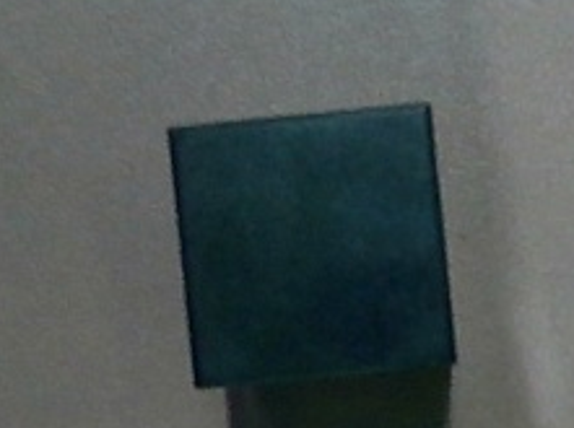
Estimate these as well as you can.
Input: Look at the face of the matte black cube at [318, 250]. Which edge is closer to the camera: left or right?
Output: The right edge.
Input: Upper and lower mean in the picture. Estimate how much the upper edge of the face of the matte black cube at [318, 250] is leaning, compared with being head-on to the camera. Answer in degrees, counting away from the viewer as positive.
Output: 1
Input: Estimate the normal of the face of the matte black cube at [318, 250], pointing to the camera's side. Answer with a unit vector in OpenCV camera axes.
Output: x=-0.17, y=-0.06, z=-0.98
